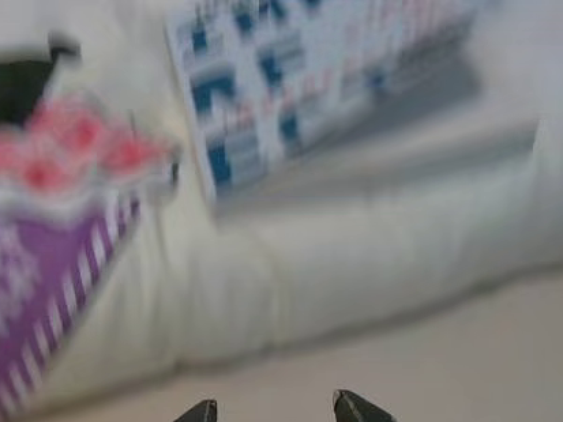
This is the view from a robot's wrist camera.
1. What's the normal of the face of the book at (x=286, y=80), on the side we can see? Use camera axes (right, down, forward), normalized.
[-0.28, -0.69, -0.67]
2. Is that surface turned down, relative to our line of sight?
No
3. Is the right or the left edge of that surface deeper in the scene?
The left edge
